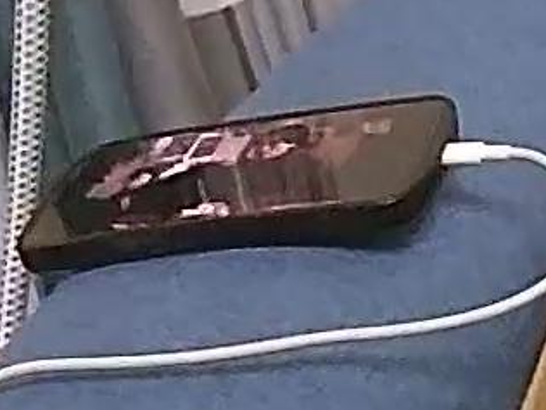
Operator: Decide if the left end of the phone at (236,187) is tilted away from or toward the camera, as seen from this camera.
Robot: away
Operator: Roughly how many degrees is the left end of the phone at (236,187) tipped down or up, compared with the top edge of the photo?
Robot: down by 9°
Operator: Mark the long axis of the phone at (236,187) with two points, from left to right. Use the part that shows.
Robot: (16,228) and (461,155)
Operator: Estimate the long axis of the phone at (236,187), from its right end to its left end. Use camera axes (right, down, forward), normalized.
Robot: x=-0.92, y=0.11, z=0.36
